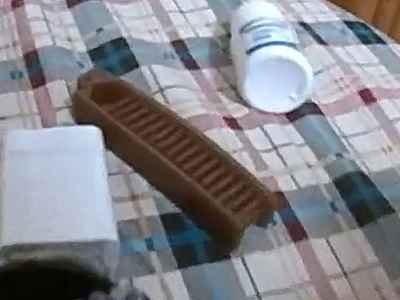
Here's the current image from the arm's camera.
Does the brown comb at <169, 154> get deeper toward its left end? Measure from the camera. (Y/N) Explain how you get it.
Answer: Ends: left <78, 80>; right <257, 231>
Axis, right to left (right, down, forward): x=-0.71, y=-0.57, z=0.42
Result: Y
